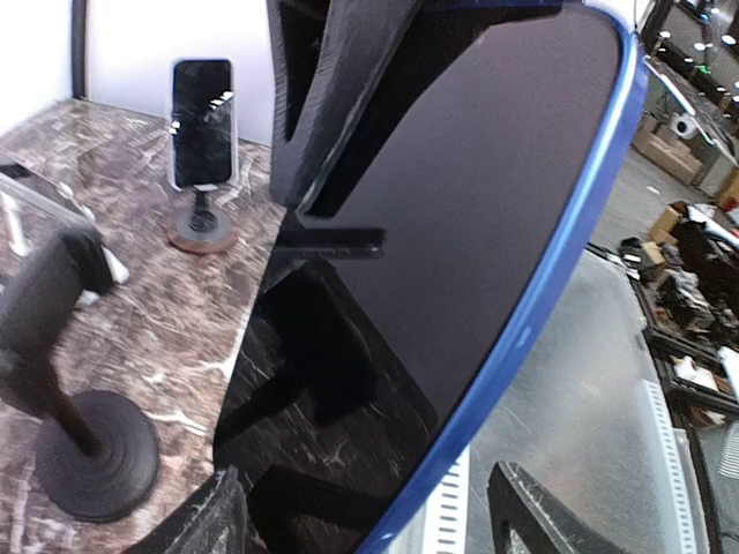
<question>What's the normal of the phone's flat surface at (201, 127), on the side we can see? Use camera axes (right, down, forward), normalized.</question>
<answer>(0.48, 0.25, -0.84)</answer>
